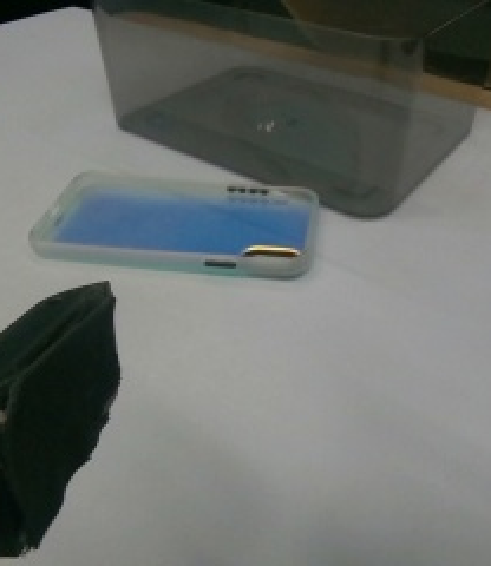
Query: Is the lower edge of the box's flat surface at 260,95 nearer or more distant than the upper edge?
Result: More distant
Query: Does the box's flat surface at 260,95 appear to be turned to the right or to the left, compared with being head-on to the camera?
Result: To the left
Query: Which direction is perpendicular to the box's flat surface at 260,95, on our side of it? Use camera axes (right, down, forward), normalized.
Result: x=-0.62, y=0.55, z=-0.56
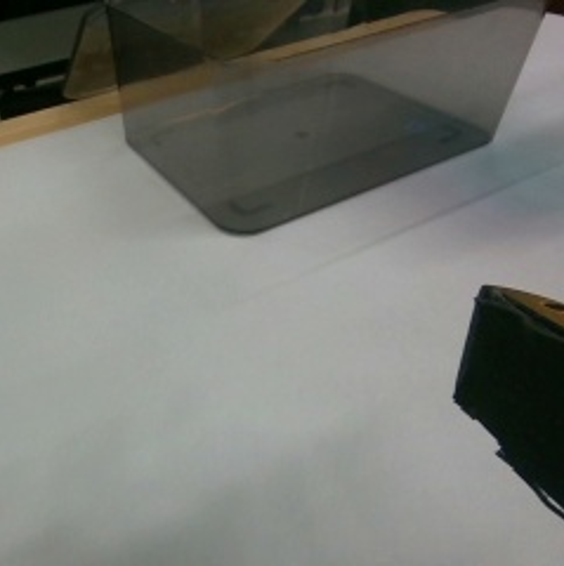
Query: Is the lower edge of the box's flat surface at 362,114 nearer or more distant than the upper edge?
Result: More distant
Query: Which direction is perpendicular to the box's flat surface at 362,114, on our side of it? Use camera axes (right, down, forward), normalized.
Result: x=0.59, y=0.59, z=-0.55
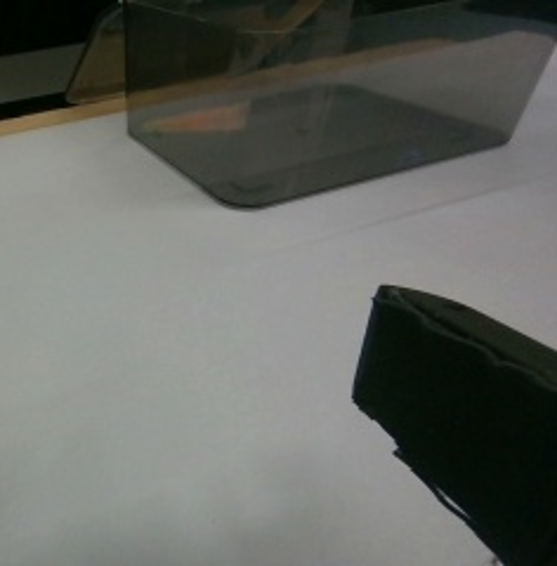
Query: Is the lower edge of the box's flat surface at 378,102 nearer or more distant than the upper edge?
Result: More distant
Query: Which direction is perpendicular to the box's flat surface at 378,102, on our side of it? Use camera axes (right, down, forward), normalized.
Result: x=0.59, y=0.56, z=-0.58
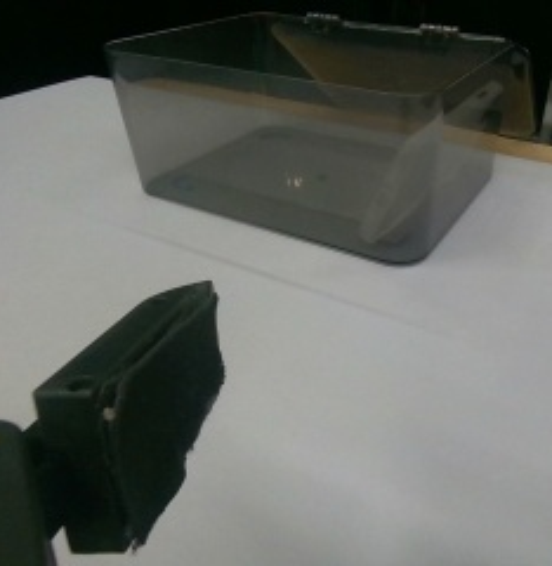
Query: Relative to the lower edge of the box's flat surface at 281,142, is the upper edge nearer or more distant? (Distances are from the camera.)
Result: Nearer
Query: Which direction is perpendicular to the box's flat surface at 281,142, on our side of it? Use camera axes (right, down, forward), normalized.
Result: x=-0.58, y=0.53, z=-0.62
